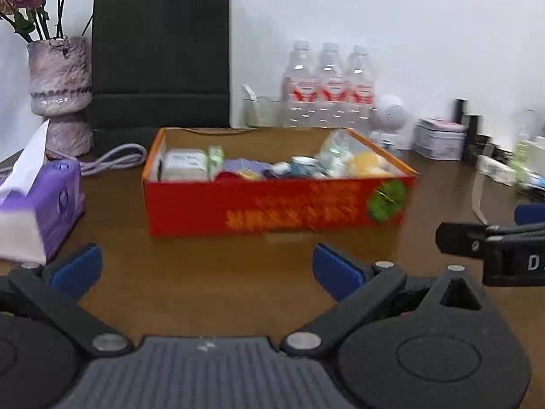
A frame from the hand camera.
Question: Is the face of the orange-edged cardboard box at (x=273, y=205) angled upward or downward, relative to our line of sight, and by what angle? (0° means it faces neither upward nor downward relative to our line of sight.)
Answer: 31 degrees down

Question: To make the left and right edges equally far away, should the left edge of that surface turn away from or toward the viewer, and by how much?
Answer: Turn it 14 degrees away from the viewer

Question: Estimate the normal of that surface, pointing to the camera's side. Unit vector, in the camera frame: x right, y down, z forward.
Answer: x=0.21, y=0.50, z=-0.84

